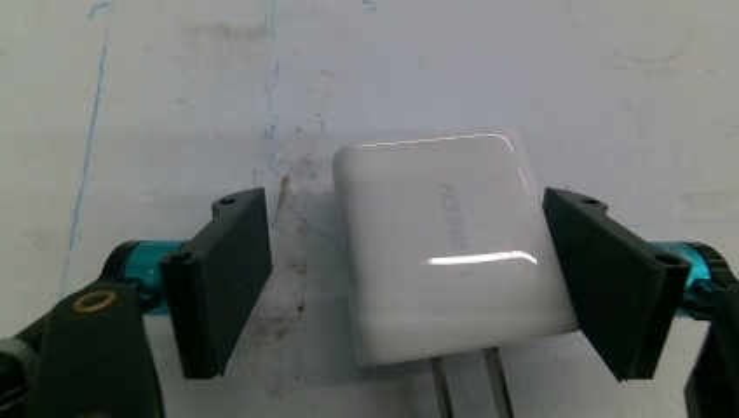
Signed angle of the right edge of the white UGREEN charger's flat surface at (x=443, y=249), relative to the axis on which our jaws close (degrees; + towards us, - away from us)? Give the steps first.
Normal (right, down, forward): (0.04, -0.33, -0.94)
Line between the fingertips: (1.00, 0.00, 0.00)
Result: -2

